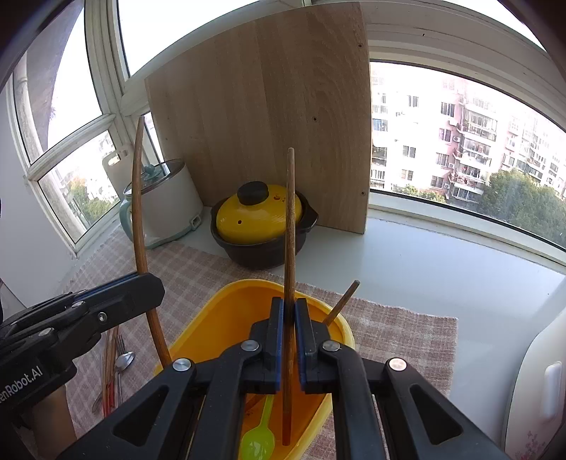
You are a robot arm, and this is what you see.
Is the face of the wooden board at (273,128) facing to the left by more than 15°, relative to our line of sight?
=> Yes
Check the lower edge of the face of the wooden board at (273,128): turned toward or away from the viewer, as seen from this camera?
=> Away from the viewer
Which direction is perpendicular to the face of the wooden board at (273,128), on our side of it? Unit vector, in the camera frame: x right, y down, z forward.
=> x=-0.46, y=0.56, z=-0.69
